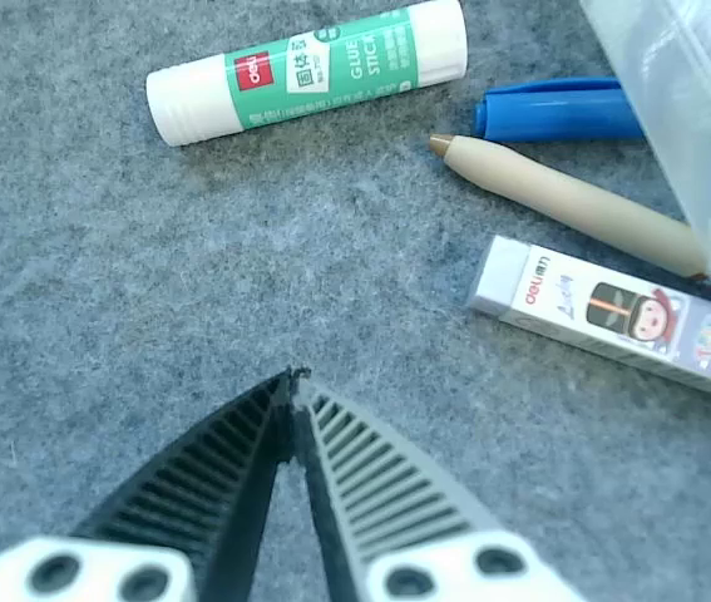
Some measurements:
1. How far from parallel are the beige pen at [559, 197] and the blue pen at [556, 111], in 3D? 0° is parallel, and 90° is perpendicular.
29°
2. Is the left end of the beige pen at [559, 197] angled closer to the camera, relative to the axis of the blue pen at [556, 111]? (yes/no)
No
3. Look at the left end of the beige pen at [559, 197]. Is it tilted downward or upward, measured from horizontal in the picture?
Up
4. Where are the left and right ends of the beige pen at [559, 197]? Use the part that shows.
[430, 138] and [708, 264]
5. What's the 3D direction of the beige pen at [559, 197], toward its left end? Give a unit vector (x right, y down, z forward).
x=-0.87, y=-0.47, z=0.14
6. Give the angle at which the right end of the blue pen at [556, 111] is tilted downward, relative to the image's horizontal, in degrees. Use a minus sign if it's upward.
-3
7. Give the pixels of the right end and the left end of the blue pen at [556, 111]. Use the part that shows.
[646, 106] and [474, 116]
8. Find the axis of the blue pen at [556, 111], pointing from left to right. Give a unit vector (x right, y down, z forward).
x=1.00, y=-0.01, z=-0.08
